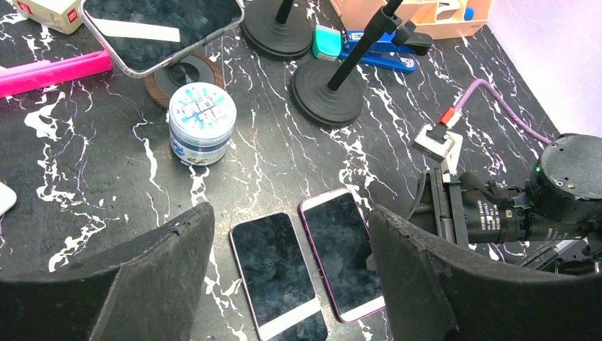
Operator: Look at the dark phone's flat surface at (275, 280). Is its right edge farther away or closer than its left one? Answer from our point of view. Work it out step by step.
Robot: Normal (right, down, forward): x=0.33, y=-0.34, z=-0.88
Result: Farther away.
